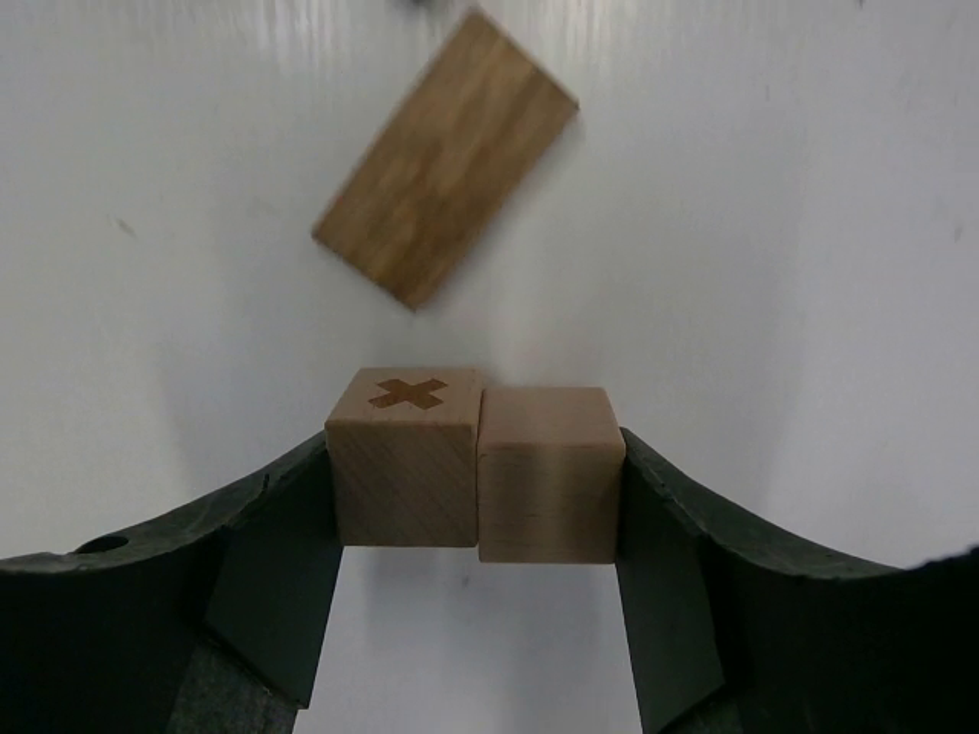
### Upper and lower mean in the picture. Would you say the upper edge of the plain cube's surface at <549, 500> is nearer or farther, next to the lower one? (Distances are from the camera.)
Nearer.

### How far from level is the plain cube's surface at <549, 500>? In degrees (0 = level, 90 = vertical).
4 deg.

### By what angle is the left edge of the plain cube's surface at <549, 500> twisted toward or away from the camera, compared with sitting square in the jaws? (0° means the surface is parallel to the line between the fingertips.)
0 deg.

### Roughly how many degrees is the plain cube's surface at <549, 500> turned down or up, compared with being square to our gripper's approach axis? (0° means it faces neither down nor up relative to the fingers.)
Up by 31 deg.

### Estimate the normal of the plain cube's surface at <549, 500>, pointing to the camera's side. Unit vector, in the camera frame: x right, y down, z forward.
(-0.03, 0.34, -0.94)

